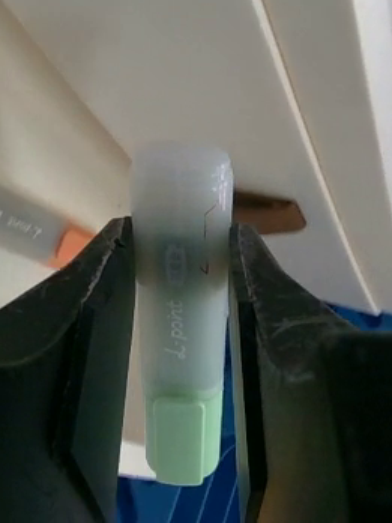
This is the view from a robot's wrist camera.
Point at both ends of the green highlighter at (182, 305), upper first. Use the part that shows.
(182, 145) and (182, 486)
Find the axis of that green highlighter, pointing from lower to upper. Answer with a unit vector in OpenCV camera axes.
[0.01, -0.82, -0.57]
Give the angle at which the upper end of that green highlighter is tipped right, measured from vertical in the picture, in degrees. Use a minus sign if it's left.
0
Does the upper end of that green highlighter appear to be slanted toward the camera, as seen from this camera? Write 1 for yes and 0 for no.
1
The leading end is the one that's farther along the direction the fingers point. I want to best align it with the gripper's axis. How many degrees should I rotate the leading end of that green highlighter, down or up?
turn it 65° down
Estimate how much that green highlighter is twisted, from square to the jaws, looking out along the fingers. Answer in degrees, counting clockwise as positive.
1
